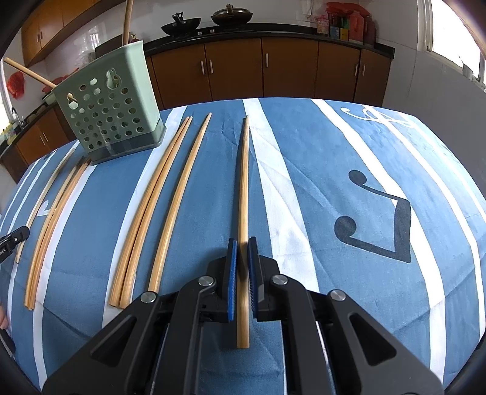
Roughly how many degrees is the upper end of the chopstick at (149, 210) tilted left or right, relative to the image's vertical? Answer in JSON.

{"direction": "right", "degrees": 19}

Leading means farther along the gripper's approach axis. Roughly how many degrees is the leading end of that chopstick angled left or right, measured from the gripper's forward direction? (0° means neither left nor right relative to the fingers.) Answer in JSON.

{"direction": "none", "degrees": 0}

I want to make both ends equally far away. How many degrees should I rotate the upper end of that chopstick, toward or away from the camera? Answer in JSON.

{"turn": "toward", "degrees": 42}

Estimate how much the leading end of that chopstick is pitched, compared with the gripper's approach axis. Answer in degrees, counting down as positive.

-35

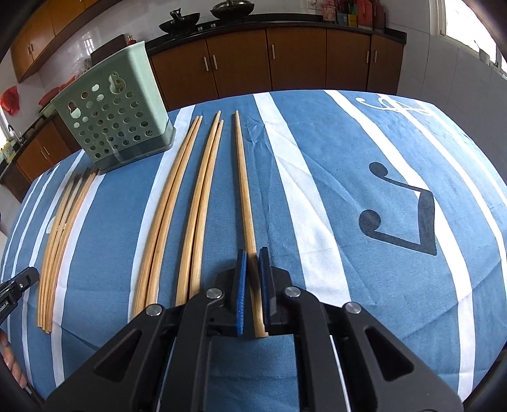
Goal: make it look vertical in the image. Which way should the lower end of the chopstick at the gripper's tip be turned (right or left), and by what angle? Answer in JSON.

{"turn": "left", "degrees": 6}

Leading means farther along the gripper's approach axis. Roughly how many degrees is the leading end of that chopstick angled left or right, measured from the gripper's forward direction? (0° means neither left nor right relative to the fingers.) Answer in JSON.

{"direction": "left", "degrees": 8}

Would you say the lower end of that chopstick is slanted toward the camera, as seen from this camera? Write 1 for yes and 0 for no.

1

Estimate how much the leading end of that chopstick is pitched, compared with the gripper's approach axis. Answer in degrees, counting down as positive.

-37

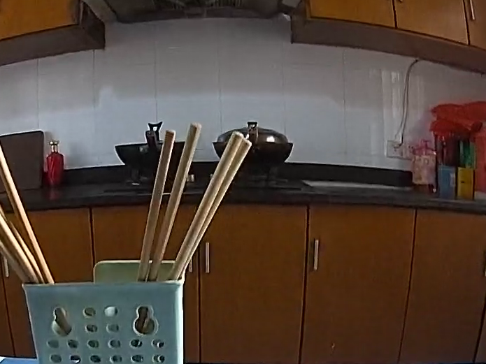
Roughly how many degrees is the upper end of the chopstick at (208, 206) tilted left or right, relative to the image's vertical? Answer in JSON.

{"direction": "right", "degrees": 26}

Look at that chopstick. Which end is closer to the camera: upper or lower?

Upper

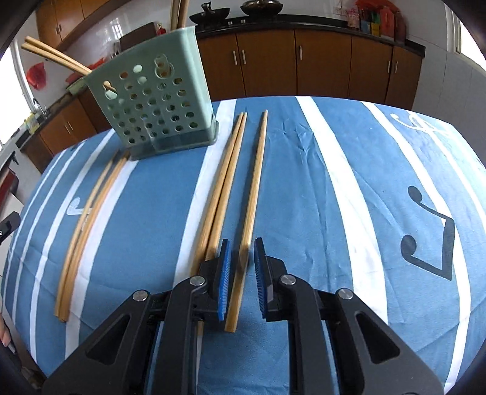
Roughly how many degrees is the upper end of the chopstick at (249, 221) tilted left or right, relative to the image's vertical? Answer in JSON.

{"direction": "right", "degrees": 9}

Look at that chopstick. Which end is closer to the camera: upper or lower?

Lower

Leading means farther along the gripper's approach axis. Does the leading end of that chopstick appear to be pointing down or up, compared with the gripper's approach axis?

Up

